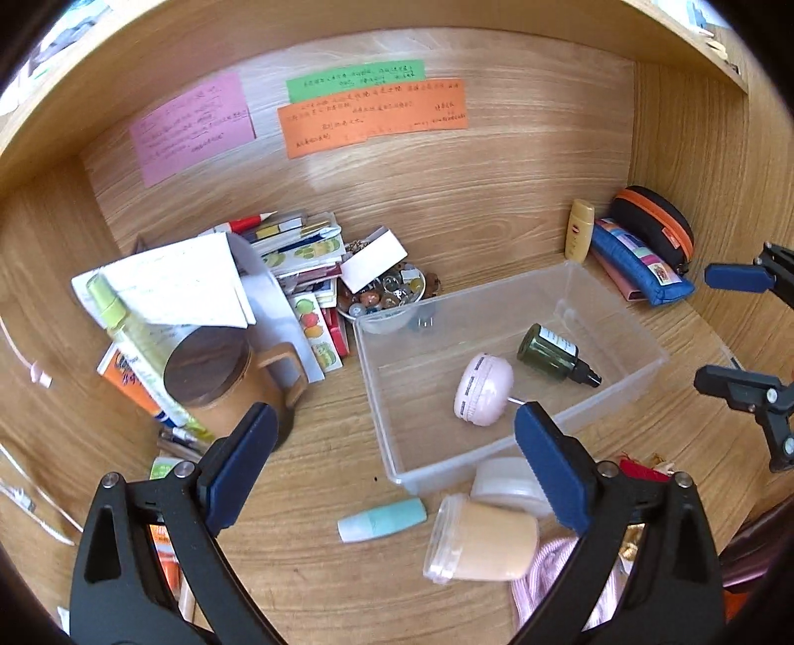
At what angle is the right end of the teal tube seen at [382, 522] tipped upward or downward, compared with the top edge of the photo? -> 17 degrees up.
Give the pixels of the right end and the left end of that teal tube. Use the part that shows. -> [425, 507] and [339, 534]
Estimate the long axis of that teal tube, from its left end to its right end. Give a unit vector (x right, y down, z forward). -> x=0.94, y=-0.29, z=0.18
